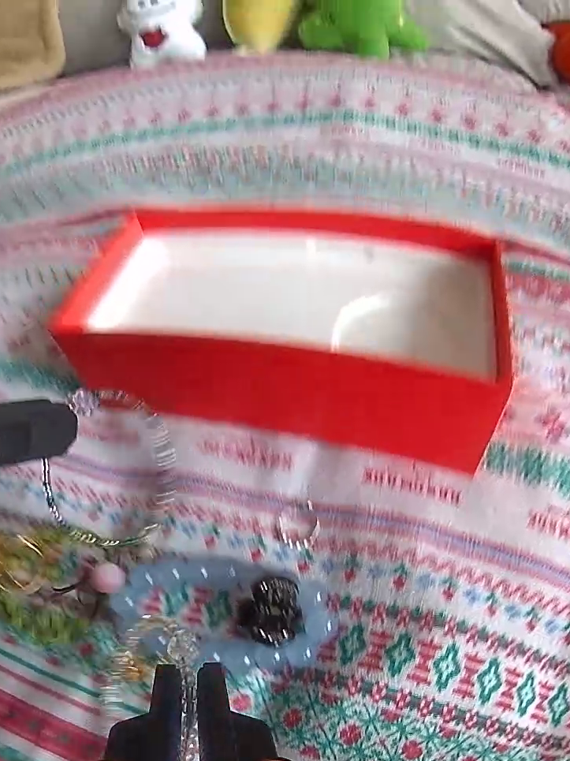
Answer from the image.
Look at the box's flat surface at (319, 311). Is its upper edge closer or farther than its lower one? farther
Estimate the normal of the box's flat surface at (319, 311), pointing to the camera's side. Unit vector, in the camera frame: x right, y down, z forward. (-0.09, -0.57, -0.82)
